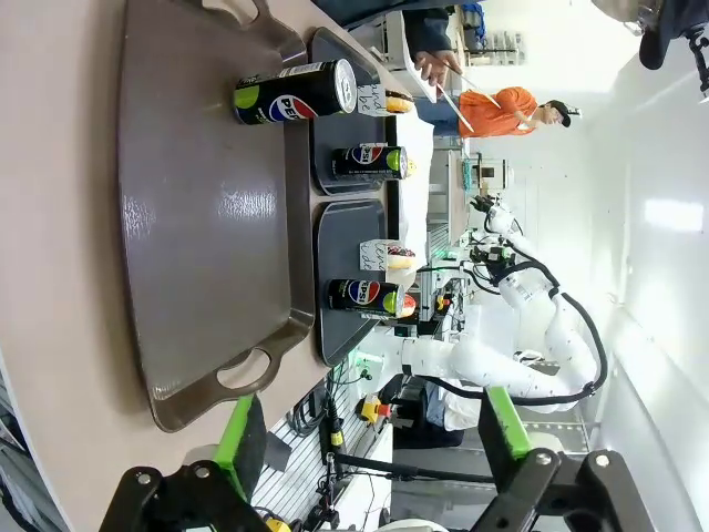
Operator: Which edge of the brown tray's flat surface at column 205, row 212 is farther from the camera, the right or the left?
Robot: The right edge.
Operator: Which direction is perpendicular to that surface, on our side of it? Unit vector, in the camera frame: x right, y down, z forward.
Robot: x=0.93, y=0.03, z=-0.36
